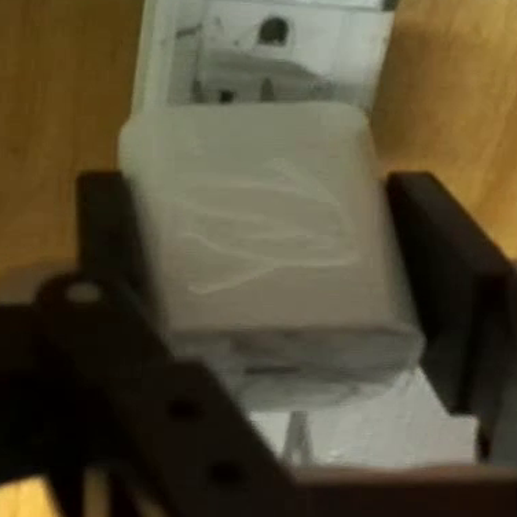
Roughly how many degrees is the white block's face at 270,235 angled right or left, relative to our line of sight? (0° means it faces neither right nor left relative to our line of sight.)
Right by 7 deg.
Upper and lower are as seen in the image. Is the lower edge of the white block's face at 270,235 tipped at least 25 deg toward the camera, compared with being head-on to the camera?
Yes.
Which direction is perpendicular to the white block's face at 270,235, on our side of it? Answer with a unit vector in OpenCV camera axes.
[0.09, -0.55, -0.83]
